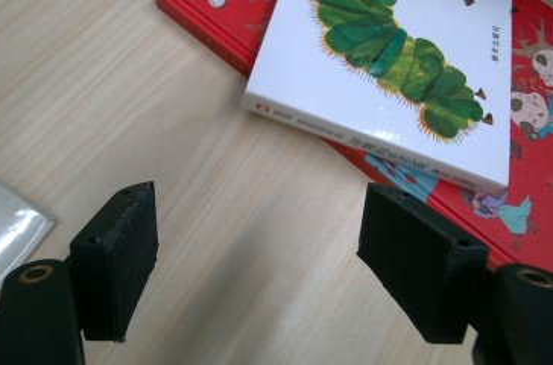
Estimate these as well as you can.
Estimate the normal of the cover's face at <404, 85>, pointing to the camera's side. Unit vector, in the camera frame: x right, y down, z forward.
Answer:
[0.23, -0.27, -0.93]
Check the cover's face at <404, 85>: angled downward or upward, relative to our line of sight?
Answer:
Upward
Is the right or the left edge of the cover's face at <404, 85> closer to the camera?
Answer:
The left edge
